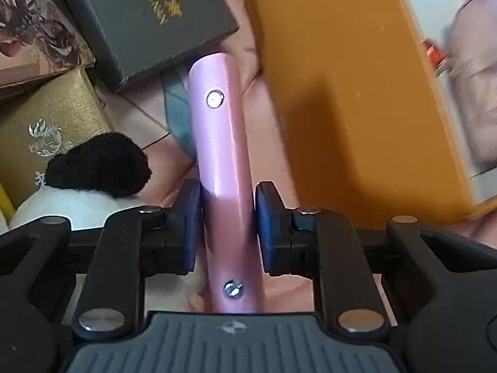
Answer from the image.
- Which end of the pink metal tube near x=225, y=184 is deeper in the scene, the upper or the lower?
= upper
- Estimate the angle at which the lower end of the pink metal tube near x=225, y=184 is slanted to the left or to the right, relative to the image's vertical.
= right by 6°
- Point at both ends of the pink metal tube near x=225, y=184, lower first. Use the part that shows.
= x=239, y=314 and x=213, y=53
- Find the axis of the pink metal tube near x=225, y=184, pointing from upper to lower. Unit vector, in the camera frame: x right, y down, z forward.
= [0.11, 0.98, -0.14]
